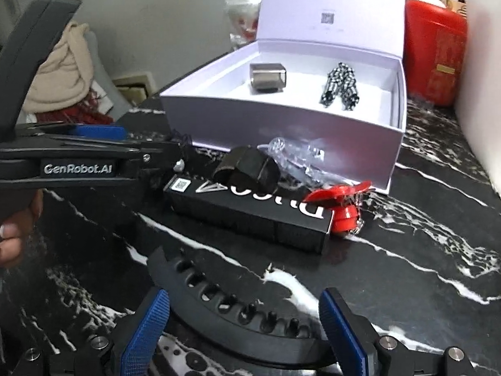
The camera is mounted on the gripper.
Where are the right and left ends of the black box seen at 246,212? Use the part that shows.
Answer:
329,235 and 164,190
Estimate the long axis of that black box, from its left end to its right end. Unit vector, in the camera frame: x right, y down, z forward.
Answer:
[0.91, 0.21, -0.37]
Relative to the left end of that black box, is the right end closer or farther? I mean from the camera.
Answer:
Closer.
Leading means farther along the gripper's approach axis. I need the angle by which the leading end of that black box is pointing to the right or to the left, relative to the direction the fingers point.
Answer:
65 degrees left.
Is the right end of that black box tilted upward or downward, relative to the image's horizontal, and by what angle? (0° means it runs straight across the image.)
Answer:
15 degrees down.
